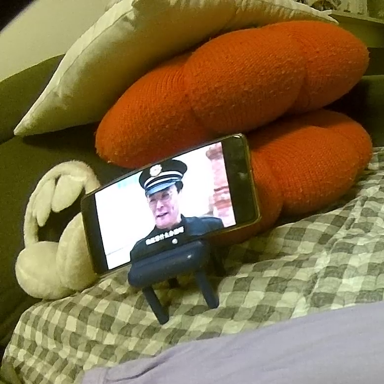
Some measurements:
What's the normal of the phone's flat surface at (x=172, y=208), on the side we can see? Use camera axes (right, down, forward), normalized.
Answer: (-0.34, -0.11, -0.93)
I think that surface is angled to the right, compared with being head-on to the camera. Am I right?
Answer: No.
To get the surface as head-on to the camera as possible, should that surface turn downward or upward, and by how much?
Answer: Turn it down by 4 degrees.
